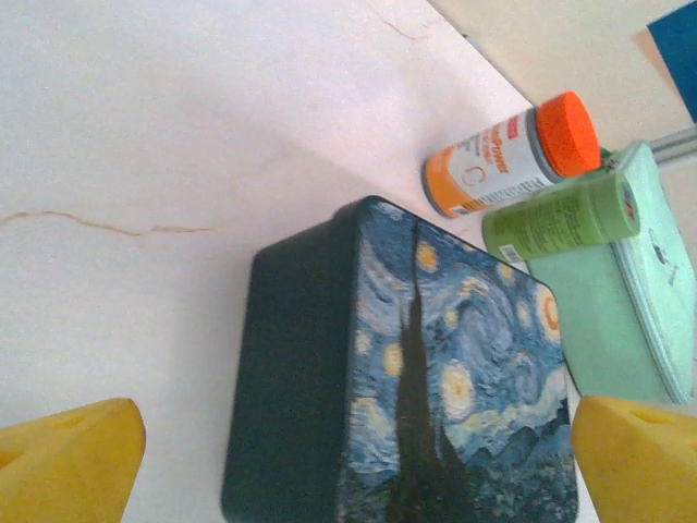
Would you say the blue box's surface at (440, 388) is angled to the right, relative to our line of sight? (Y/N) Y
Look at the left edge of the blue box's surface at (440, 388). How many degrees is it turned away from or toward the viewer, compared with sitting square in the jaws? toward the viewer by 42°
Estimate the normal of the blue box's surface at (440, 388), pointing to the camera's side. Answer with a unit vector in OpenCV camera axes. (0.65, -0.22, -0.72)
